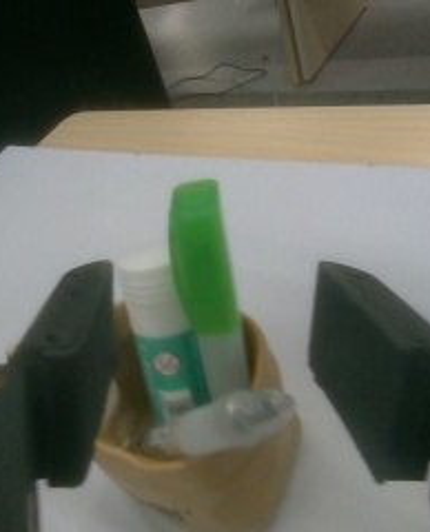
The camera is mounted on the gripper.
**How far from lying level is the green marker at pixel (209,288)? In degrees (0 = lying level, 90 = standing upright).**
71°.

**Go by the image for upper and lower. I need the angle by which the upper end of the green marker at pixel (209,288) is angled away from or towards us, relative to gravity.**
Away from us by 16°.

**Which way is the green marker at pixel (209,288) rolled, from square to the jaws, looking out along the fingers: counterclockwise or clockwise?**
Counterclockwise.

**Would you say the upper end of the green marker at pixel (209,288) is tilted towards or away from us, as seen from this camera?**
Towards us.

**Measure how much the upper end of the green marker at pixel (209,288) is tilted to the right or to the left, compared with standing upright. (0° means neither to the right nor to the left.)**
To the right by 12°.

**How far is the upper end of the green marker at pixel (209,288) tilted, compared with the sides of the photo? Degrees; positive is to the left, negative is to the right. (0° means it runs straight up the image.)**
12

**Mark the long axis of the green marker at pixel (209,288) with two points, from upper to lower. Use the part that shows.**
(186,183) and (232,395)

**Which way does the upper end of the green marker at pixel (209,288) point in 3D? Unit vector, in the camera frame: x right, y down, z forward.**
(-0.18, -0.87, -0.46)

